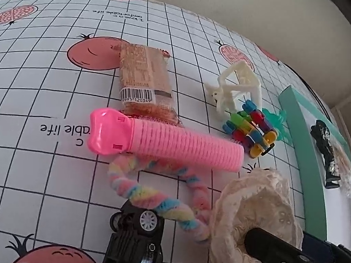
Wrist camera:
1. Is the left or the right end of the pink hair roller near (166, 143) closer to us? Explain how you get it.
Ends: right (242, 163); left (88, 131)
Axis, left to right (right, down, forward): [0.90, 0.19, 0.40]
Result: The left end
